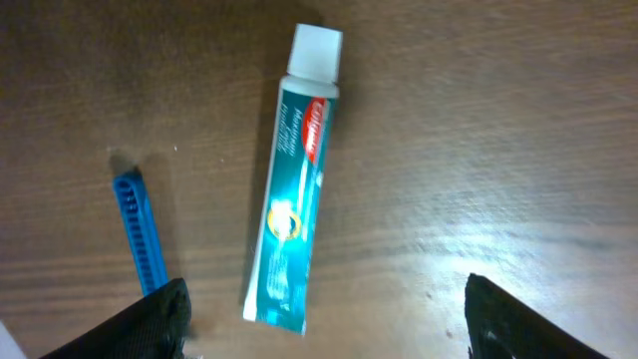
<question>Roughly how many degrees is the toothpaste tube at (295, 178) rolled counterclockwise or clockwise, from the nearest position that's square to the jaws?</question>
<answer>8 deg clockwise</answer>
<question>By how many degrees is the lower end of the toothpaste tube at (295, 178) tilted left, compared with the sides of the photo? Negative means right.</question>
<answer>7</answer>
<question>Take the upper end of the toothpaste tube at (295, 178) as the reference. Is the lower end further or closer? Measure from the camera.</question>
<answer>Further</answer>
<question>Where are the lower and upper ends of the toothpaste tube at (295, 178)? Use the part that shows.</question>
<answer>(276, 330) and (314, 26)</answer>
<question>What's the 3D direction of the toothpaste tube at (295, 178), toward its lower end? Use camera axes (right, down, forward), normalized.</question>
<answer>(-0.14, 0.90, 0.41)</answer>
